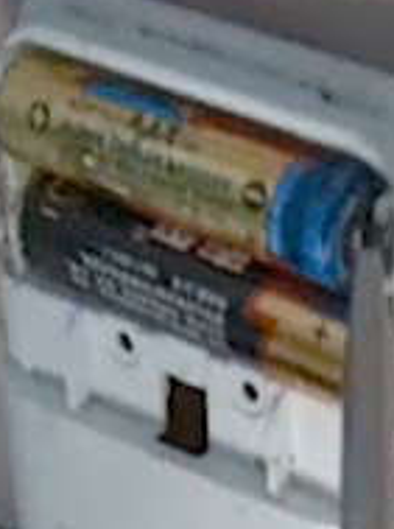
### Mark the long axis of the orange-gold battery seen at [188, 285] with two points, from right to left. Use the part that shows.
[354, 351] and [18, 218]

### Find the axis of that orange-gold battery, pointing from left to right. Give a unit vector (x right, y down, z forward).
x=0.83, y=0.29, z=-0.47

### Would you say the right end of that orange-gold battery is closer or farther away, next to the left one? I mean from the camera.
closer

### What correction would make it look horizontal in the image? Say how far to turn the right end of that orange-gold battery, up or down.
turn it up by 22 degrees

